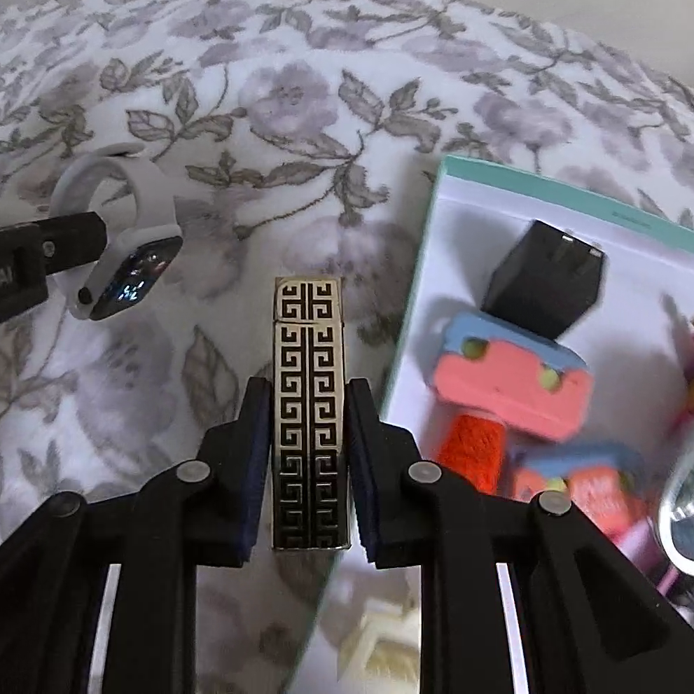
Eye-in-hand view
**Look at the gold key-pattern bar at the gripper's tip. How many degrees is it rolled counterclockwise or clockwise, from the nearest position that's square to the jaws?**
Clockwise by 1 degree.

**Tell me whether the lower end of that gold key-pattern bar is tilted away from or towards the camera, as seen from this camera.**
Towards.

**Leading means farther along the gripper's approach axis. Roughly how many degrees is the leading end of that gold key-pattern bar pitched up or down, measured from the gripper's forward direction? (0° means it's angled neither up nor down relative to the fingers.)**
Up by 46 degrees.

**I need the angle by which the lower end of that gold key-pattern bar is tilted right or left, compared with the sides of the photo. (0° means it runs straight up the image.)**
0 degrees.

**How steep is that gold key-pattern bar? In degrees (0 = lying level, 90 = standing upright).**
4 degrees.

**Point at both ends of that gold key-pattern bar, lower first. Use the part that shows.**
<307, 549> and <308, 277>

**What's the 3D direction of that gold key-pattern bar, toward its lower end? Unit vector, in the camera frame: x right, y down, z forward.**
[0.03, 0.94, -0.33]

